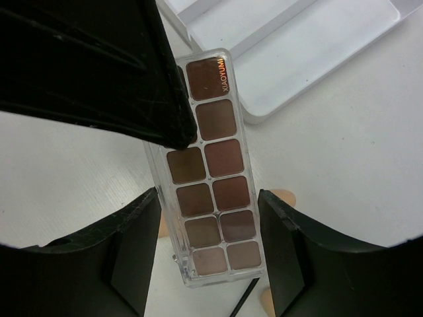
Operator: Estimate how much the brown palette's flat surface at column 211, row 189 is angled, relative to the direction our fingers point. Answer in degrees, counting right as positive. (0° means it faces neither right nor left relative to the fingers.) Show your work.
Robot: Normal (right, down, forward): (0.01, 0.22, -0.97)
Fingers: (0.00, -0.76, 0.65)
Result: 1
